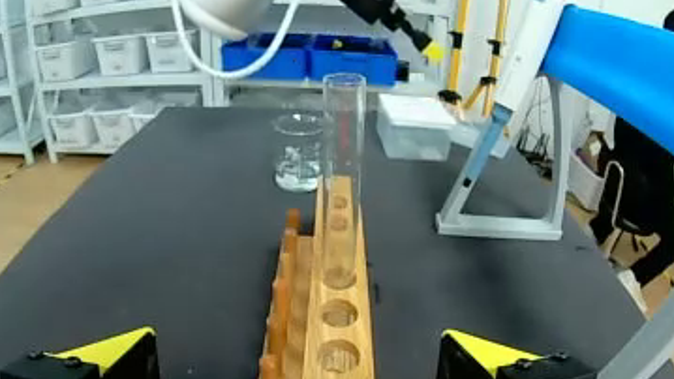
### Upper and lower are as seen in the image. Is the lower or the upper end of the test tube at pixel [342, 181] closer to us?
Upper

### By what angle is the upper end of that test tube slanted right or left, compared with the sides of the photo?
Right by 1 degree

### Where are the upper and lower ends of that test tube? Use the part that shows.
[343, 73] and [338, 288]

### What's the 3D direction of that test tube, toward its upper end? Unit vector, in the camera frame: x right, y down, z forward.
x=0.02, y=-0.89, z=-0.45

